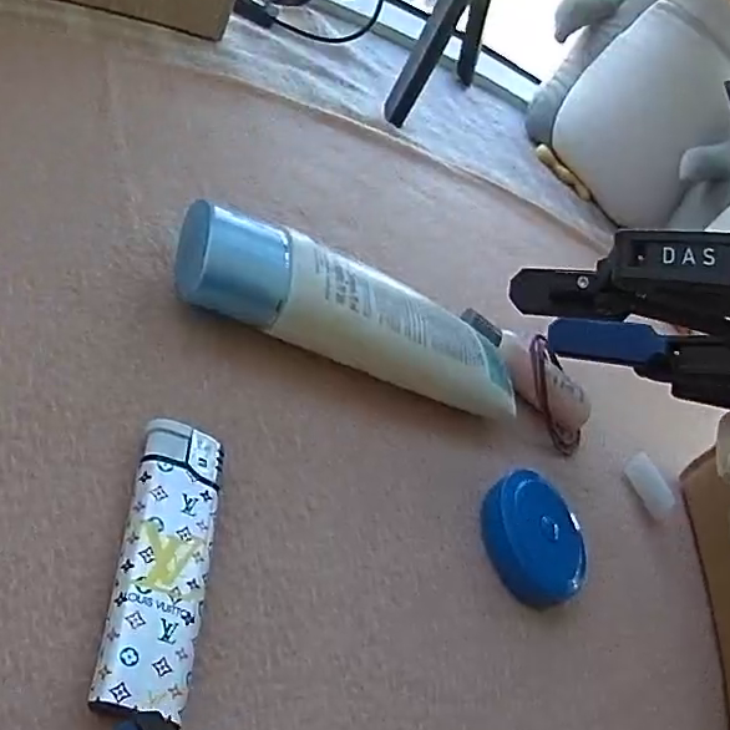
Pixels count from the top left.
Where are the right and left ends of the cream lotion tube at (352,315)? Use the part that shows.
(520,402) and (176,241)

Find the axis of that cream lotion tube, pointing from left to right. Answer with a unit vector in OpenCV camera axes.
(0.80, 0.33, 0.51)

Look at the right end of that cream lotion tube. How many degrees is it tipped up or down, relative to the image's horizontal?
25 degrees down

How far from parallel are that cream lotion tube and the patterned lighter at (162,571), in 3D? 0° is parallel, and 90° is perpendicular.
83 degrees

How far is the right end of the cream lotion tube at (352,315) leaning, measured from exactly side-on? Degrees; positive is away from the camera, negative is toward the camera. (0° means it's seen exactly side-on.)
30

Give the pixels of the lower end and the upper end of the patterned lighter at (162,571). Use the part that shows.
(127,717) and (192,424)

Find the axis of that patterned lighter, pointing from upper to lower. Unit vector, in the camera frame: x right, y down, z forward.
(0.01, 0.70, -0.71)

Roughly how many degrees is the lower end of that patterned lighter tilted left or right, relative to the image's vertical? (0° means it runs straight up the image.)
13 degrees left

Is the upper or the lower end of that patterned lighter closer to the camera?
the lower end

